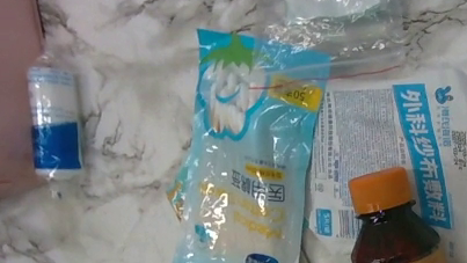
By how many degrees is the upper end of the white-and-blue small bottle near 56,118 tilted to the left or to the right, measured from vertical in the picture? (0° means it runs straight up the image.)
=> 4° left
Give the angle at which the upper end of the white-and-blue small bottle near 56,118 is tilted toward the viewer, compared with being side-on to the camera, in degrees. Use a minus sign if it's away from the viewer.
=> -4
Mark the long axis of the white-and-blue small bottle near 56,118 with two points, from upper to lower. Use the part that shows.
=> 52,54 and 59,179
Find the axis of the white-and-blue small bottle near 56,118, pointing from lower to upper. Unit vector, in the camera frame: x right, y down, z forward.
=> x=0.03, y=-1.00, z=0.06
